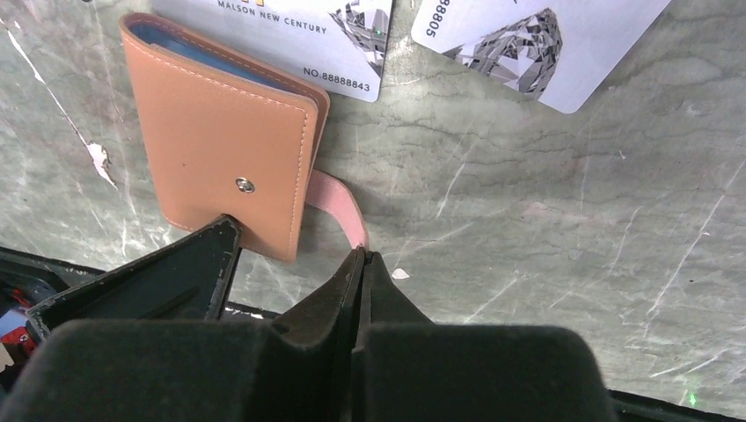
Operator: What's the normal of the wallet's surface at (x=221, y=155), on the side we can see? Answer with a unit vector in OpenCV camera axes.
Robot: (-0.26, 0.70, -0.66)
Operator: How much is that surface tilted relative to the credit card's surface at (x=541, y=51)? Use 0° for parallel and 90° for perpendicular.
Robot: 3°
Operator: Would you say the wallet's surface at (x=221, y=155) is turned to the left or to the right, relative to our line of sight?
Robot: left
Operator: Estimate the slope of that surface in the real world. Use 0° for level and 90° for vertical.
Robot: 3°
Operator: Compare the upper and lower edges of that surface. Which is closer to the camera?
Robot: the upper edge
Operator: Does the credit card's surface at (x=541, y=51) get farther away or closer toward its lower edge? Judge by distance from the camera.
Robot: farther away
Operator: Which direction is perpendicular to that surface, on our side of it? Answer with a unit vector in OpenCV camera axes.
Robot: (-0.28, 0.67, -0.69)
